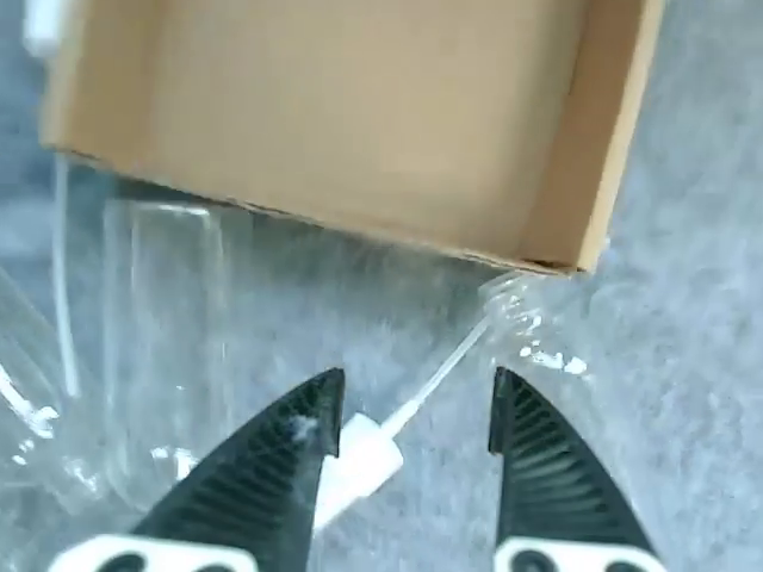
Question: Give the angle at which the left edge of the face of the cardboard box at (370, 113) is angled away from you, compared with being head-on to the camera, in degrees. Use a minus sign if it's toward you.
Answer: -1

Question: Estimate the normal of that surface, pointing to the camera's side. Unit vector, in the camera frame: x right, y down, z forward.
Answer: [0.03, 0.04, -1.00]

